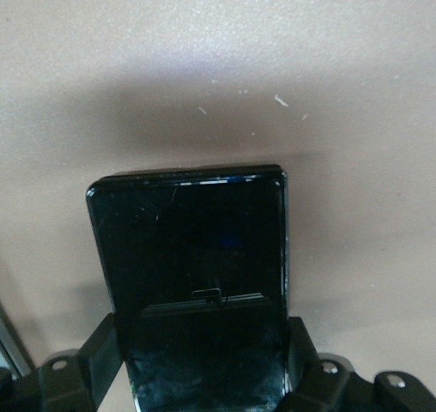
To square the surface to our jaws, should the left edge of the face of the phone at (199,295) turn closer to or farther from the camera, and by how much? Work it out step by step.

Normal (right, down, forward): x=-0.03, y=0.30, z=-0.95
Line between the fingertips: x=1.00, y=-0.01, z=-0.03
Result: 0 degrees

